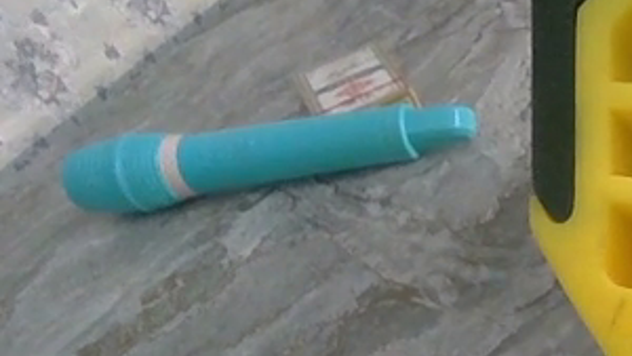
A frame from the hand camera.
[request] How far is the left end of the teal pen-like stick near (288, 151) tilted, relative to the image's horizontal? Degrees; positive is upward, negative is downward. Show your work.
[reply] Ends: left (64, 186); right (475, 121)
Result: -9
